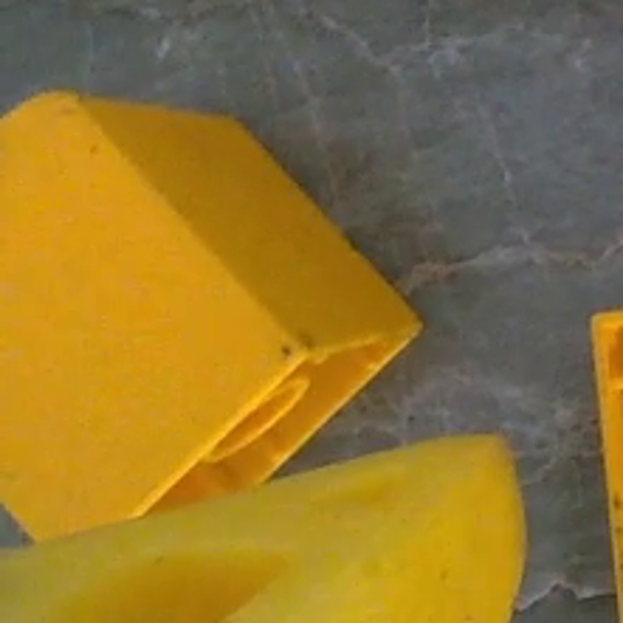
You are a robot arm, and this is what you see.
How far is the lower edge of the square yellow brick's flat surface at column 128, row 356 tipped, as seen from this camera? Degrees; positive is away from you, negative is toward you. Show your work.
Normal (right, down, forward): x=-0.44, y=0.06, z=-0.90
Result: 6
